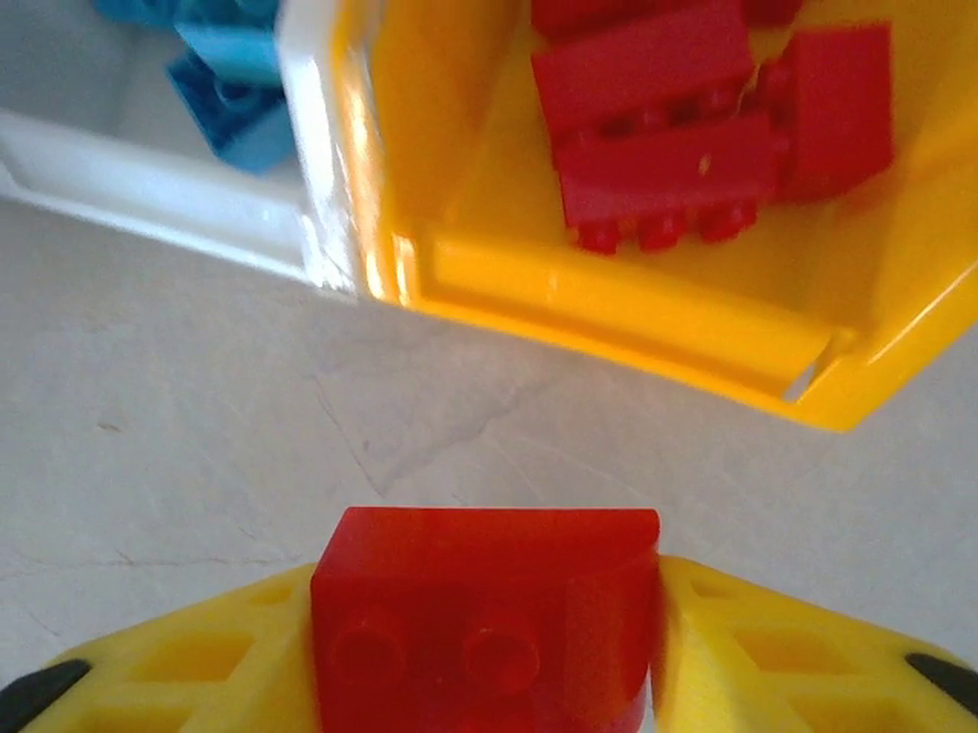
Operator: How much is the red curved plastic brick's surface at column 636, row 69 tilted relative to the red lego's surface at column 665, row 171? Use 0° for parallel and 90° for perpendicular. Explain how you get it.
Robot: Normal (right, down, forward): x=-0.17, y=0.06, z=-0.98
Other normal: x=-0.16, y=0.07, z=-0.99
Result: 1 deg
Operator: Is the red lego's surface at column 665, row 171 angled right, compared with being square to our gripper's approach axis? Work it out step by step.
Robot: Normal (right, down, forward): x=-0.16, y=0.07, z=-0.99
Fingers: x=-0.01, y=-0.44, z=0.90
Result: Nope
